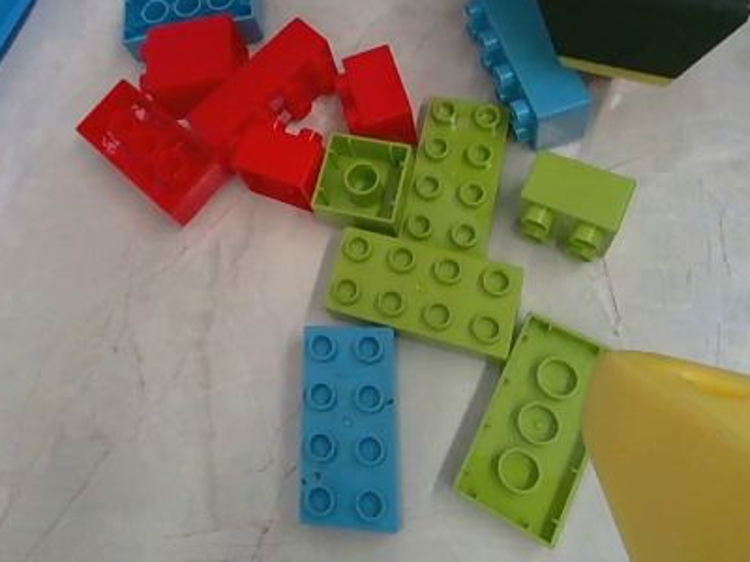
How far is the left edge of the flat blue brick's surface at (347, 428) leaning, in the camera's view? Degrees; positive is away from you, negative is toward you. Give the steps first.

Normal (right, down, forward): (-0.10, -0.21, -0.97)
Result: 8

